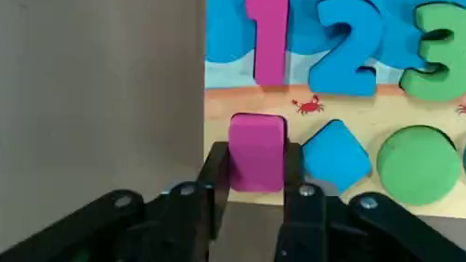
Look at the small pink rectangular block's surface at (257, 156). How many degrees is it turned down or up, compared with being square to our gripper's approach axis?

2 degrees down

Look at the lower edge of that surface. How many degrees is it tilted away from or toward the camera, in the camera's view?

27 degrees away

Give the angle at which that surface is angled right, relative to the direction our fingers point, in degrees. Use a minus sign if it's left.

2

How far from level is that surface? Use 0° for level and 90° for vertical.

7 degrees

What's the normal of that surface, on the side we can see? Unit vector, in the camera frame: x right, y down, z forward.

x=-0.10, y=0.39, z=-0.92

